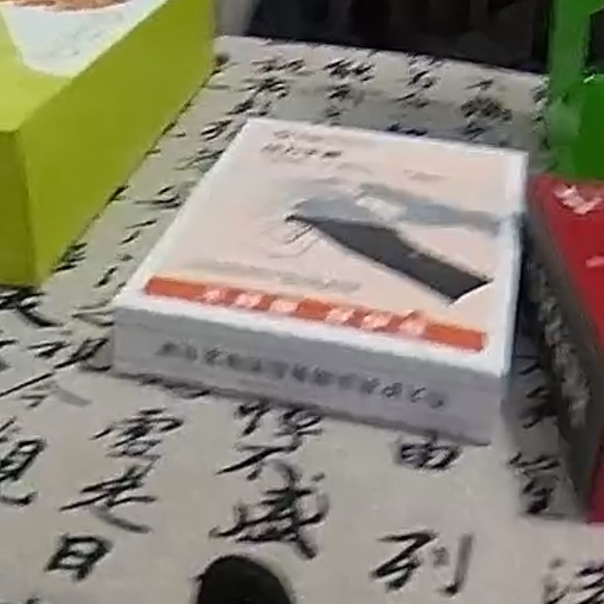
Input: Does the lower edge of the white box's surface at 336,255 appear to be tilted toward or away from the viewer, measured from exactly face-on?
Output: toward
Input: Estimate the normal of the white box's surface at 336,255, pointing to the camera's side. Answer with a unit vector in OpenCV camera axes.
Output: (0.04, -0.85, -0.52)
